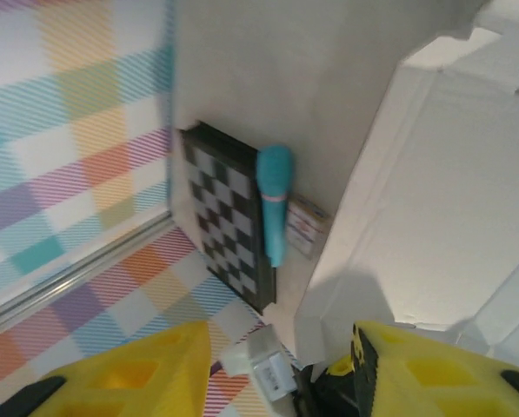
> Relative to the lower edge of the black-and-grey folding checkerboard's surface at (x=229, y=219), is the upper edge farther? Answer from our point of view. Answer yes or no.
no
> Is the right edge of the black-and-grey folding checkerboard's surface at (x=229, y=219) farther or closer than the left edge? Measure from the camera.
closer
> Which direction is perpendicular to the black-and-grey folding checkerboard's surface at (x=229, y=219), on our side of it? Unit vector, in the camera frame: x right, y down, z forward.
(-0.71, 0.48, -0.52)
